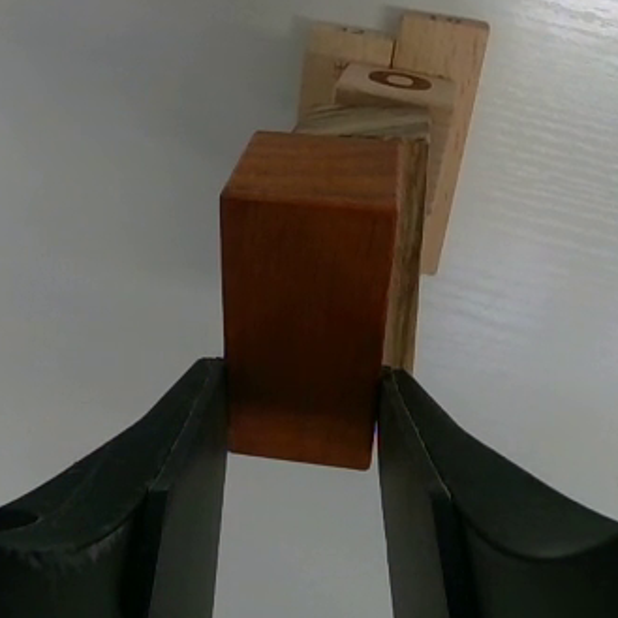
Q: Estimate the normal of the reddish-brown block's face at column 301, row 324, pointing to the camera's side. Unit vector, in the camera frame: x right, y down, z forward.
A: [-0.13, 0.53, -0.83]
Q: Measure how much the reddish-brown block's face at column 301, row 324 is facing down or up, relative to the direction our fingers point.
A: 19 deg up
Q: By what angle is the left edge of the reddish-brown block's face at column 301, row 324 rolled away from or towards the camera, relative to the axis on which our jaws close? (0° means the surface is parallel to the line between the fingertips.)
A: 8 deg away from the camera
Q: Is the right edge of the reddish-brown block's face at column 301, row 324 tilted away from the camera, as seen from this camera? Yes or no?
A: no
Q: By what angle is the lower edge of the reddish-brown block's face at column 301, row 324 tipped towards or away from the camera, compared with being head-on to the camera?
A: 34 deg away from the camera
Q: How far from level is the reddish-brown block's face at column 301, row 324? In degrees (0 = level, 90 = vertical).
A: 5 deg
